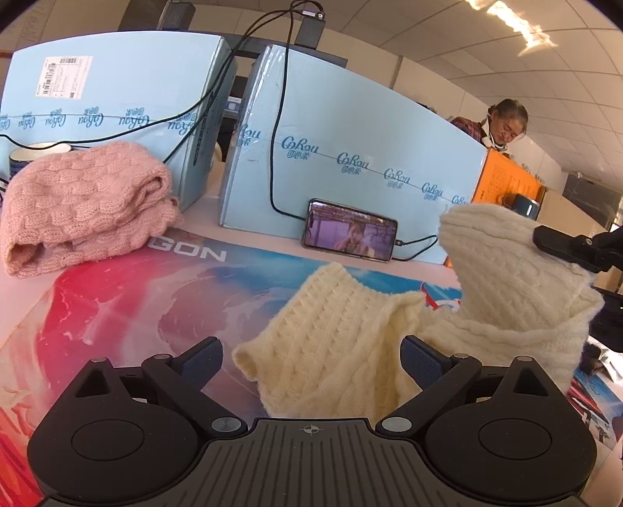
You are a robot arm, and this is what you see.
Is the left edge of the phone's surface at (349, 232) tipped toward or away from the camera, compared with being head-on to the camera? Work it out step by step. Normal (right, down, forward): (0.32, 0.13, -0.94)
Result: toward
